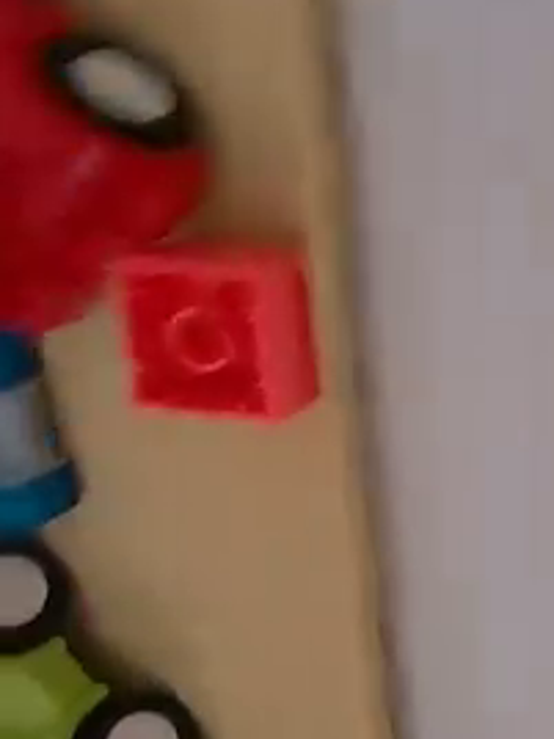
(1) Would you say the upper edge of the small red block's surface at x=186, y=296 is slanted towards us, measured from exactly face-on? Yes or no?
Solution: Yes.
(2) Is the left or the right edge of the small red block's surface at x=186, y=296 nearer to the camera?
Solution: The right edge.
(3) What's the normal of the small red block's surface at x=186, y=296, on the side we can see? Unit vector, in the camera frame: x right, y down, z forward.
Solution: [-0.59, 0.37, -0.72]
